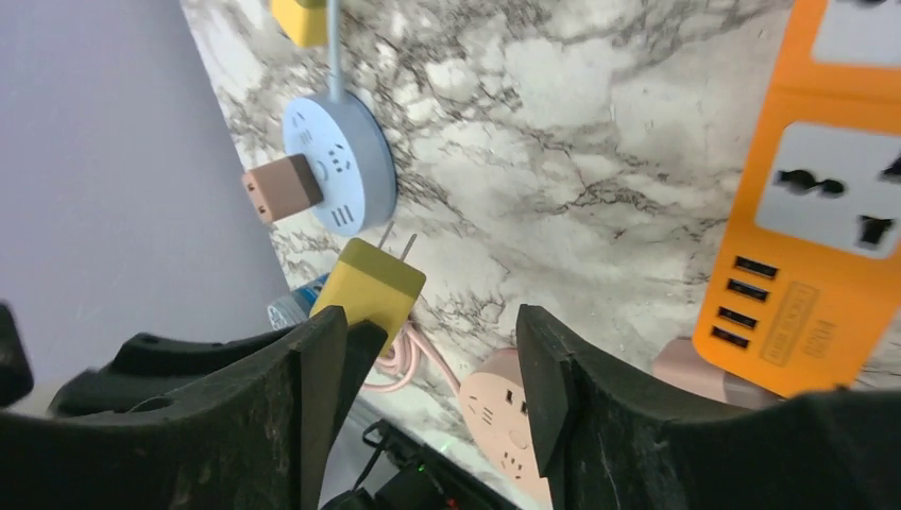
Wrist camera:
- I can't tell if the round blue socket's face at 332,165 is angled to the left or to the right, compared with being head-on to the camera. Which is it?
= To the left
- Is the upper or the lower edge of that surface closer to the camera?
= The upper edge
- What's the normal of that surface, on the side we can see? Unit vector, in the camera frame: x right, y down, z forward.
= [-0.70, 0.41, -0.58]
